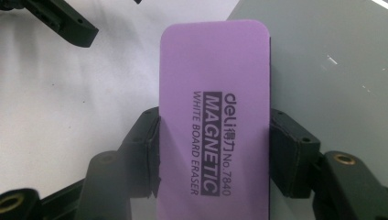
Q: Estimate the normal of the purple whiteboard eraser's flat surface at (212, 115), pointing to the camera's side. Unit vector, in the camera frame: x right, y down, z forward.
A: [-0.17, -0.01, -0.99]
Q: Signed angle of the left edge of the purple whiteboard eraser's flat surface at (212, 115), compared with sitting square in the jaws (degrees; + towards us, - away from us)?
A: -10
